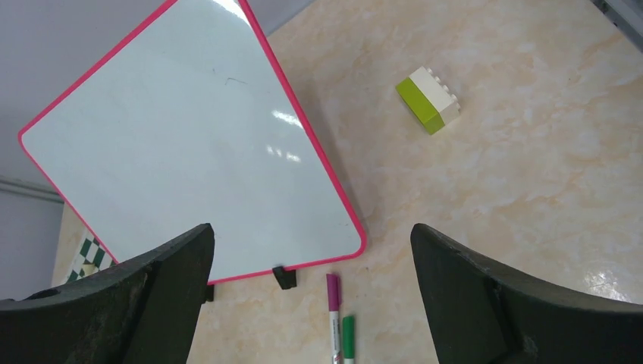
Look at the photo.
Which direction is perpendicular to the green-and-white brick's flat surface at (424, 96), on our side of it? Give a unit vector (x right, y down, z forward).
x=-0.50, y=-0.29, z=-0.81
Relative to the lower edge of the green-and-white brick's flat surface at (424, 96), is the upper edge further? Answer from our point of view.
yes
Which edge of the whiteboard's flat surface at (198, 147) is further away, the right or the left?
left
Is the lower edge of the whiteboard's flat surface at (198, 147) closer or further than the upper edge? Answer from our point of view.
further
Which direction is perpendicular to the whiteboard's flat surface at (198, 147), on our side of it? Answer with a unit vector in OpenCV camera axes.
x=-0.31, y=0.47, z=-0.83
